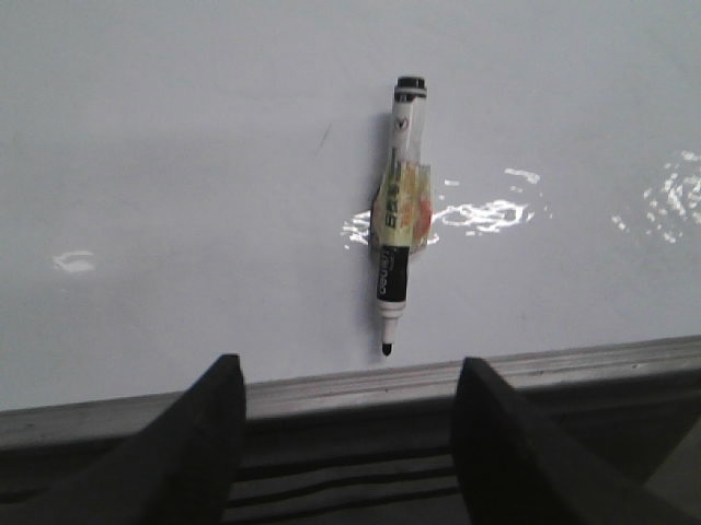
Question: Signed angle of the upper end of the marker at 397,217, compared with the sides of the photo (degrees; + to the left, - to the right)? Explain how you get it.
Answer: Ends: upper 408,76; lower 386,355
Result: -5

